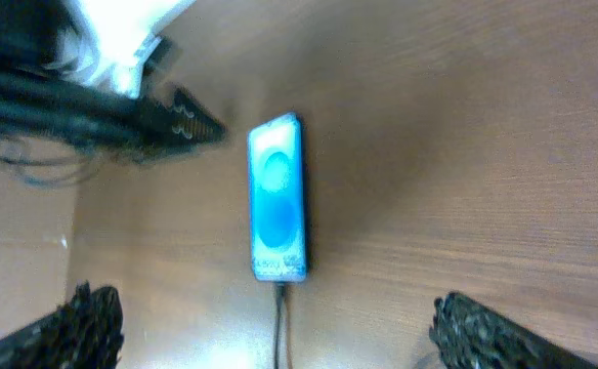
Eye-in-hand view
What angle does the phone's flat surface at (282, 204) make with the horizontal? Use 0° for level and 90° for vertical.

1 degree

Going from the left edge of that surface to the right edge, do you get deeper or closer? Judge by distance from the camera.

closer

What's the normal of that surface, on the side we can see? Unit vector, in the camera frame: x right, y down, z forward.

[-0.67, -0.12, -0.73]

